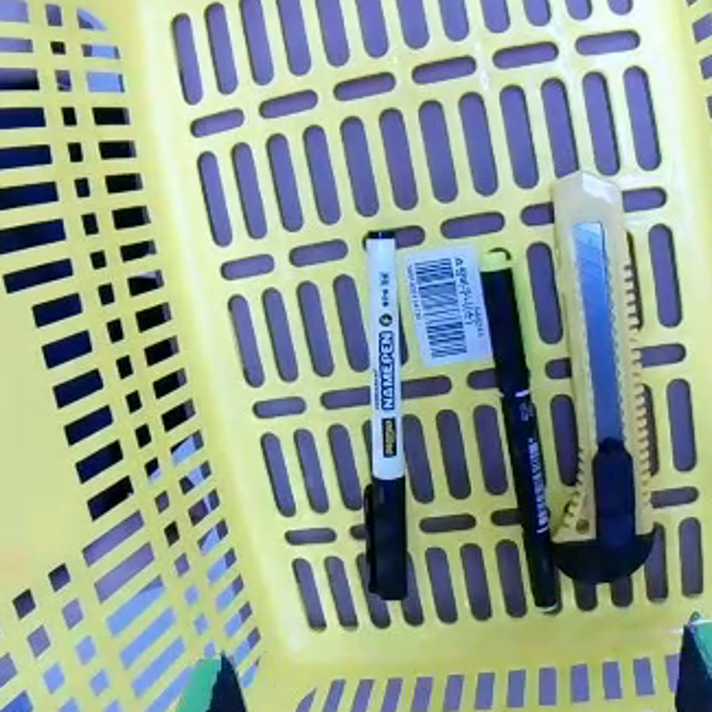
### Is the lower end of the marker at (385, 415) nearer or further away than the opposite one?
Further away.

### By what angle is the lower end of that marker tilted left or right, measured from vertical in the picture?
Right by 1°.

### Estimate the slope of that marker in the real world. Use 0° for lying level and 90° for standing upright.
4°.

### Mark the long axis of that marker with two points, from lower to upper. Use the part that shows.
(389, 599) and (382, 231)

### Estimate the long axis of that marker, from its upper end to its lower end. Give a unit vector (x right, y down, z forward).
(0.02, 0.99, 0.15)

